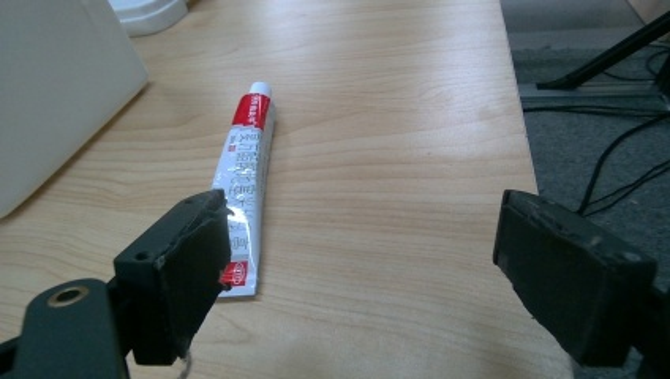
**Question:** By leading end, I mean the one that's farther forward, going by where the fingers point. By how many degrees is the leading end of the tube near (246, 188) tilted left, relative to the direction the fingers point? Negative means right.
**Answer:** 7

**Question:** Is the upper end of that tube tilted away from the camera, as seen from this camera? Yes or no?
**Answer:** Yes

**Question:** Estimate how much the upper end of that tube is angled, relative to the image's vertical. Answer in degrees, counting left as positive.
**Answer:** -4

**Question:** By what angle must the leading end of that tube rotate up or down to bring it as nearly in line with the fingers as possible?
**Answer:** Turn it down by 34°

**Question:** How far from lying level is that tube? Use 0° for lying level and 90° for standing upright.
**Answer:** 6°

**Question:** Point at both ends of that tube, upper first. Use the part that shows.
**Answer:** (254, 81) and (239, 297)

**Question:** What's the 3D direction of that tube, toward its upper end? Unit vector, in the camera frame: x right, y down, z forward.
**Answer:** x=-0.10, y=-0.79, z=0.61

